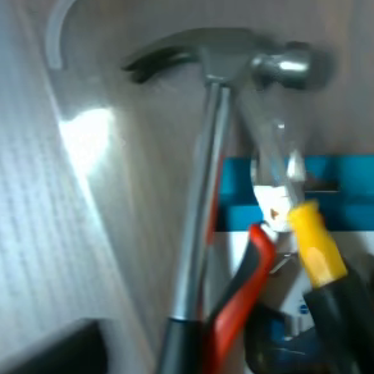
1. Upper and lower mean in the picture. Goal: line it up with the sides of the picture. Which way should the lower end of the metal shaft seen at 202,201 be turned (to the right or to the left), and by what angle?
turn it right by 10°
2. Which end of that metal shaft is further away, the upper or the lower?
upper
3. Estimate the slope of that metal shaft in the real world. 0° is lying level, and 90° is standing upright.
16°
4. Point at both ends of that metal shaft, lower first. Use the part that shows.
182,320 and 222,85
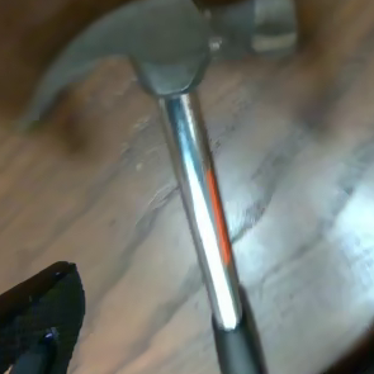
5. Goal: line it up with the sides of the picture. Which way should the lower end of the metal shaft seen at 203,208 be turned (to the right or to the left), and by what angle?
turn it left by 14°
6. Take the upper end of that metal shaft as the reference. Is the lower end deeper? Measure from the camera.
yes
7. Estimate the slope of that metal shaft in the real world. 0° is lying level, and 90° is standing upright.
1°
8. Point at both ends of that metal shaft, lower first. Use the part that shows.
234,328 and 175,96
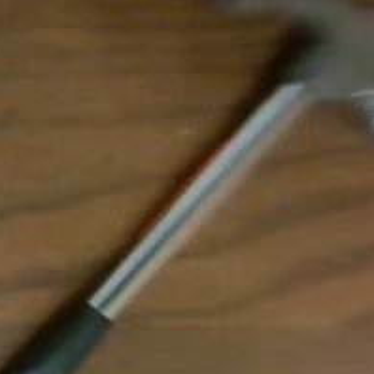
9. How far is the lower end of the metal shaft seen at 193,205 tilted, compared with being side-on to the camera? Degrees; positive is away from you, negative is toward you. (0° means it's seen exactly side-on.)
-6
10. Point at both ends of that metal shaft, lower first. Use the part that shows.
98,311 and 302,83
